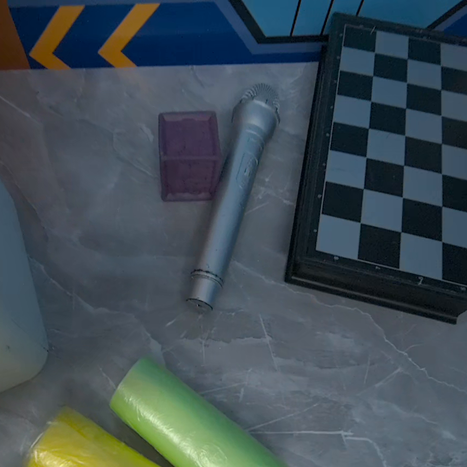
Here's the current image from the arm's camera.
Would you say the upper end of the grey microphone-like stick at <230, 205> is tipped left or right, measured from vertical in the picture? Right
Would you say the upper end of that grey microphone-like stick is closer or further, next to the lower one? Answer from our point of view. Further
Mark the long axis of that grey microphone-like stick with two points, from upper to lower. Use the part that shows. <267, 84> and <198, 307>
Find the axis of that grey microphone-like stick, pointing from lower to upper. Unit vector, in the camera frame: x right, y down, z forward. x=0.26, y=-0.83, z=0.50
